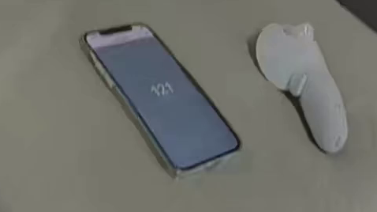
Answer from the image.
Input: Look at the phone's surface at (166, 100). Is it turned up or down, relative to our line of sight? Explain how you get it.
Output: Normal (right, down, forward): (0.39, -0.66, -0.65)
Result: Up
